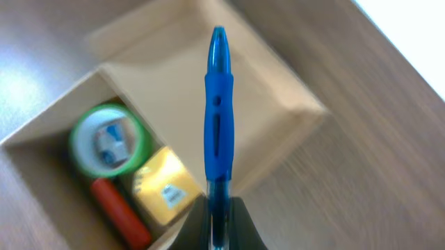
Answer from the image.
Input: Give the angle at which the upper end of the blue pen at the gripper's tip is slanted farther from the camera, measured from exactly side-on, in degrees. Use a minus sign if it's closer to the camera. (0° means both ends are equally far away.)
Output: -6
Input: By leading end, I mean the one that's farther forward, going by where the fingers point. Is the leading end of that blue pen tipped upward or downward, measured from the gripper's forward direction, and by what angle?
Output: 67° up
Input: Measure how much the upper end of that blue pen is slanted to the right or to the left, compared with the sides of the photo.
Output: 0°
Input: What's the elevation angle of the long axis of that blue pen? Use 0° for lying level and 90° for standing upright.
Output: 10°
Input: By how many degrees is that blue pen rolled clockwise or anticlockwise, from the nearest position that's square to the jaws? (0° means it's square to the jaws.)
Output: 0°
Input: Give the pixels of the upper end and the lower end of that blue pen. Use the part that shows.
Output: (219, 26) and (219, 248)
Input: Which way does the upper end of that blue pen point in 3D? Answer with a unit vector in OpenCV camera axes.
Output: (0.00, -1.00, -0.03)
